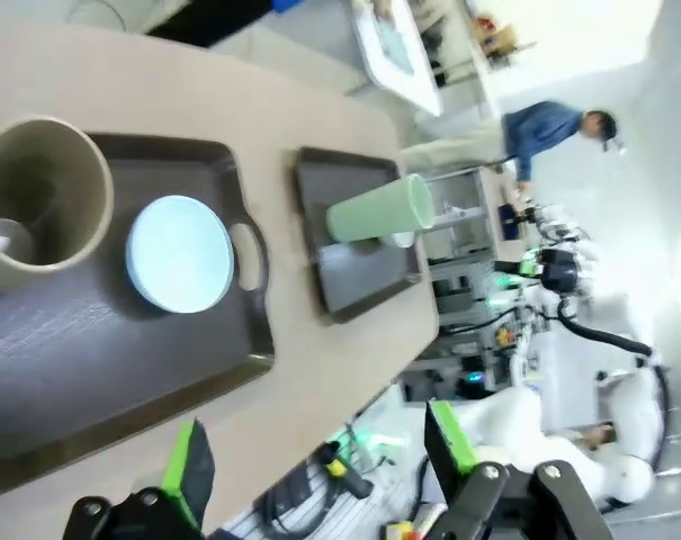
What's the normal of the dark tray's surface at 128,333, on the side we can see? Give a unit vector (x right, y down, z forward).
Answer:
x=0.83, y=-0.15, z=-0.54
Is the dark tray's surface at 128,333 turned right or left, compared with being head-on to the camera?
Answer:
Right
